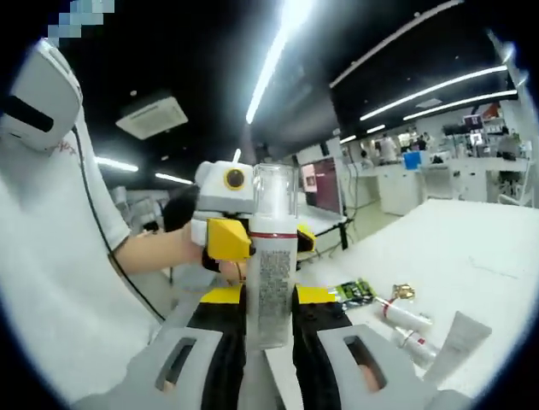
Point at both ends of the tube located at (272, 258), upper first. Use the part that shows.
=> (277, 164) and (266, 351)
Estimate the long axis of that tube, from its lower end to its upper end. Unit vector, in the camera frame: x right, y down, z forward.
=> x=0.06, y=-0.99, z=0.14
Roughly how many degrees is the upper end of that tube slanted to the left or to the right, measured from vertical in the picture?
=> to the right by 3 deg
